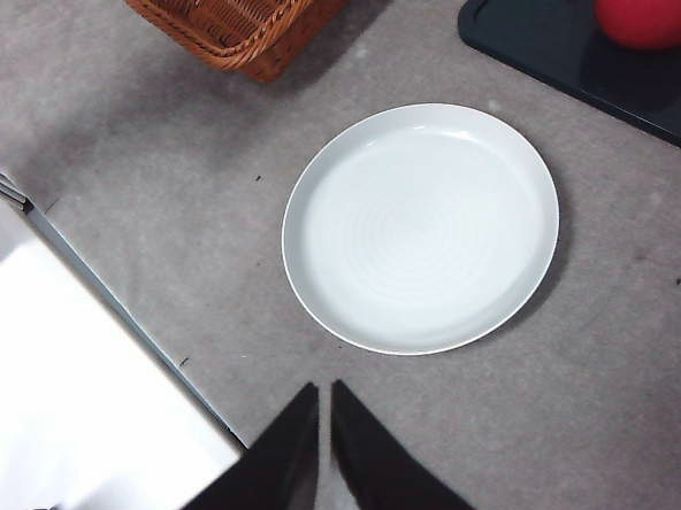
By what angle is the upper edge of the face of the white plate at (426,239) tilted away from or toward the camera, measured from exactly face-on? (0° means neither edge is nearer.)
Away from the camera by 23°
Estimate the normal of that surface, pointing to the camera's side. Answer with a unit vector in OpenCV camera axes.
(-0.28, -0.36, -0.89)
